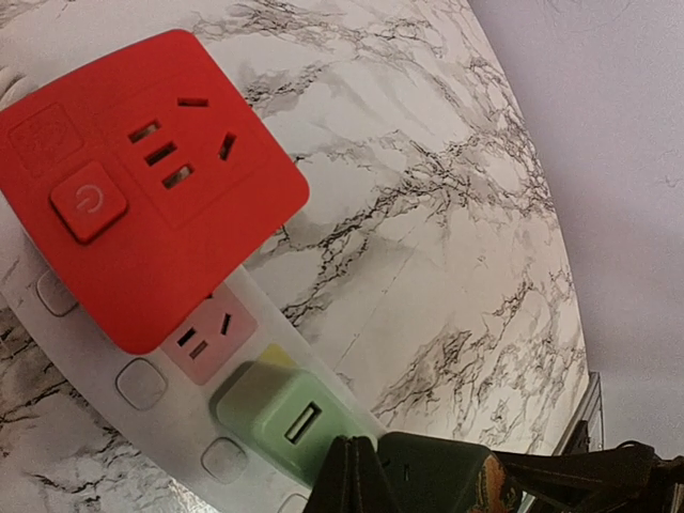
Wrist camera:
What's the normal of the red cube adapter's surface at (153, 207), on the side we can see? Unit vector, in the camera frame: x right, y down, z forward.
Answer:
x=0.61, y=-0.20, z=-0.77
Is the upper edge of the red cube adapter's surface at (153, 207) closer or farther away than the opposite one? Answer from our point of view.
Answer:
farther away
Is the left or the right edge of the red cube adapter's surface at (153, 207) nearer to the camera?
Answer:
left
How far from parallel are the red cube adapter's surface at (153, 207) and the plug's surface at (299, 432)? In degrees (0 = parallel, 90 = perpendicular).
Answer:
5°
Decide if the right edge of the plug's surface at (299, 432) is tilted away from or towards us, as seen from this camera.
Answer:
away
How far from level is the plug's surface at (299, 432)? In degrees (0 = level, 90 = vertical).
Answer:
3°
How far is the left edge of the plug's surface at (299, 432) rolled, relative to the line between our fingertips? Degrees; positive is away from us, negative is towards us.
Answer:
-35
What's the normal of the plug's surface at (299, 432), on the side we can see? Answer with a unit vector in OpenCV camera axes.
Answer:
x=0.54, y=-0.19, z=-0.82
